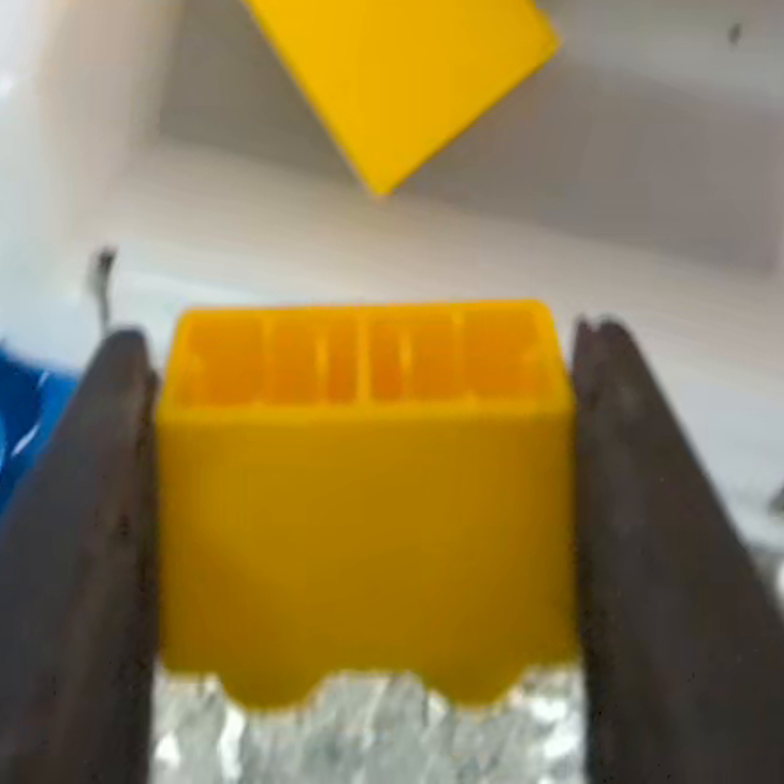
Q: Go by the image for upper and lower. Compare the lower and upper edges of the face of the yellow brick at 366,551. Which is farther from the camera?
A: Lower.
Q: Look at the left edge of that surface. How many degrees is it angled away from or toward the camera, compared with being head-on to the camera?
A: 2° away.
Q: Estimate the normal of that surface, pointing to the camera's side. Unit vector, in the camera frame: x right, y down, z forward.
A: (-0.01, 0.56, -0.83)
